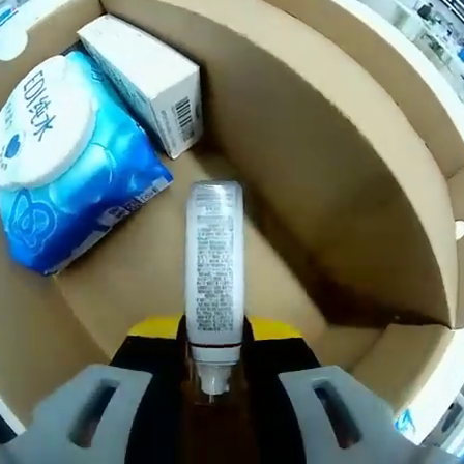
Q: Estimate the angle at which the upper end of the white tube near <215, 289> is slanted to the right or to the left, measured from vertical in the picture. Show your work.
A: Ends: upper <216, 181>; lower <212, 395>
Result: 1° to the right
